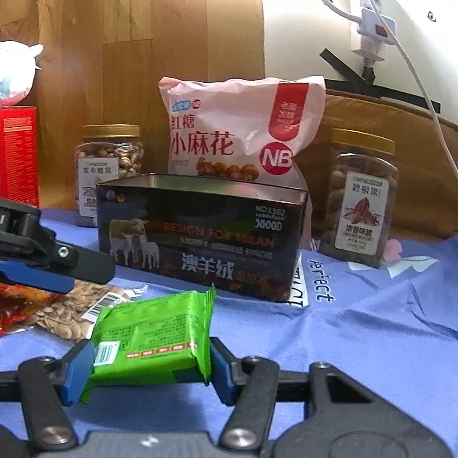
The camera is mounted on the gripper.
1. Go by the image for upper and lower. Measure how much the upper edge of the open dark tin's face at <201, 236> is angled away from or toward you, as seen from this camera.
15° toward
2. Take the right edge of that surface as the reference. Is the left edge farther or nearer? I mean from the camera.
farther
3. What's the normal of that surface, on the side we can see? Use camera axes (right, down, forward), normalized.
x=-0.28, y=0.22, z=-0.93
